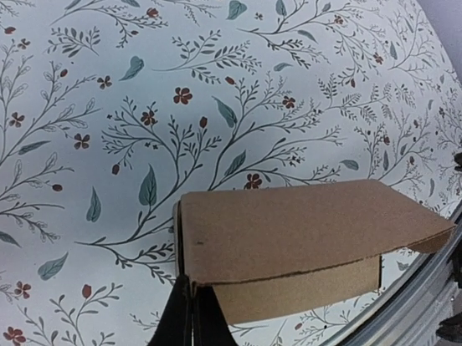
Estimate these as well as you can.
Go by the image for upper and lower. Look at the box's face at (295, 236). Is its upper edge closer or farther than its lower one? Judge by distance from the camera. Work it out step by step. Normal (right, down, forward): x=0.03, y=-0.93, z=-0.36
Result: farther
